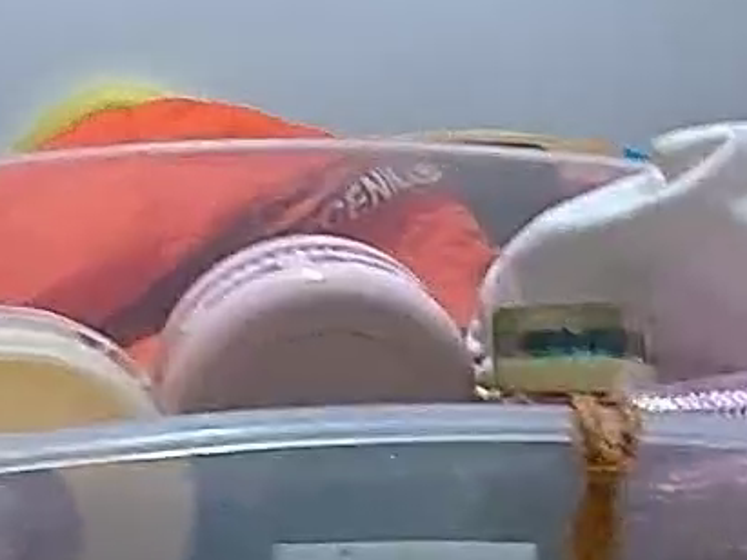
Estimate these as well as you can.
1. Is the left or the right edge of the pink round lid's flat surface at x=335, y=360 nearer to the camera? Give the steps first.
Normal (right, down, forward): (0.17, 0.14, -0.98)
Result: the left edge
